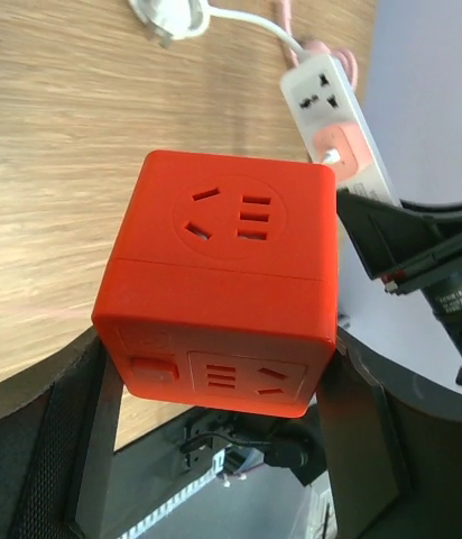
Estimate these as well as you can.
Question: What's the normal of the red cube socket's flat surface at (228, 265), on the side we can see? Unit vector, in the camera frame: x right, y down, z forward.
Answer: (0.00, -0.58, -0.82)

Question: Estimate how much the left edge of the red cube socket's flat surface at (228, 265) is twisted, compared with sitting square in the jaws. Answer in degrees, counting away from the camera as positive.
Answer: 1

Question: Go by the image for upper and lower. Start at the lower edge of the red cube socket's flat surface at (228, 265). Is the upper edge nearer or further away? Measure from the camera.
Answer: further away

